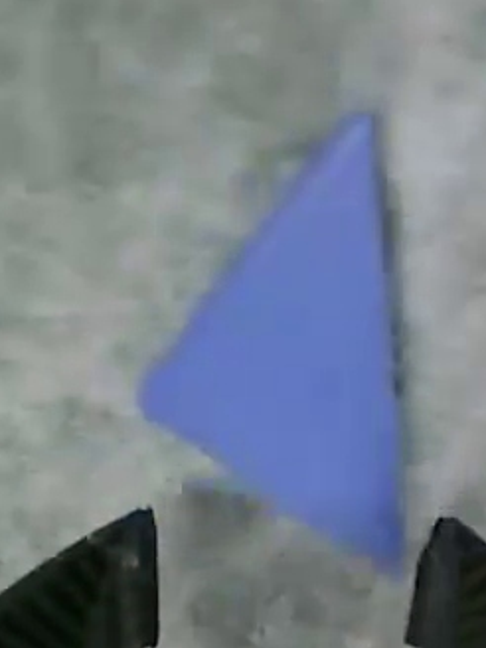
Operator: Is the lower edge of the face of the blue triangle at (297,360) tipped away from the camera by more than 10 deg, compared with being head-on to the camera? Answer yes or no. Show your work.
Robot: Normal (right, down, forward): [-0.03, 0.36, -0.93]
Result: Yes
